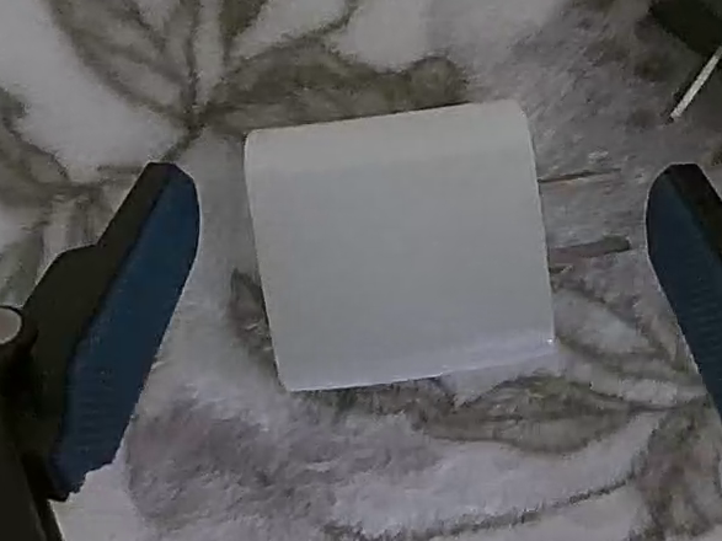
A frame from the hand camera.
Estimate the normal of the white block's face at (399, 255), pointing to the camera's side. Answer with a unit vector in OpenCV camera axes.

(-0.07, 0.22, -0.97)

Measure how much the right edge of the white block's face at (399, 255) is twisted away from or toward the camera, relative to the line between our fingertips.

toward the camera by 1 degree

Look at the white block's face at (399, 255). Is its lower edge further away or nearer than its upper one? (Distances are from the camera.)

further away

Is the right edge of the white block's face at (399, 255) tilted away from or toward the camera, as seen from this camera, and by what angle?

toward the camera by 1 degree

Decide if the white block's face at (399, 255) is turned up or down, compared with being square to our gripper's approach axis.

up

